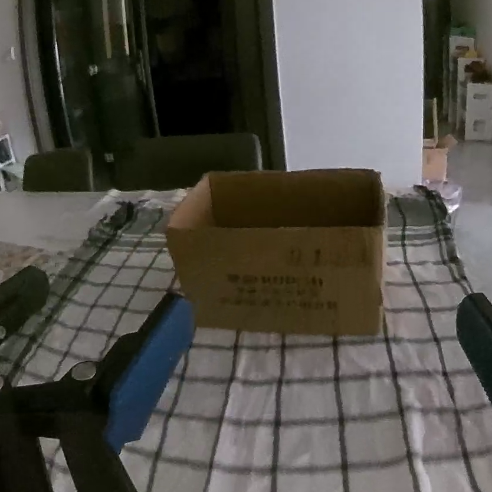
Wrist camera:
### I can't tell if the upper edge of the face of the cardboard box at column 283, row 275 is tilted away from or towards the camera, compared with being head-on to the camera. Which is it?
towards

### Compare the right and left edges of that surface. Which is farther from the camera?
left

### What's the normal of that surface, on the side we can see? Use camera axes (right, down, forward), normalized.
[-0.27, 0.57, -0.77]

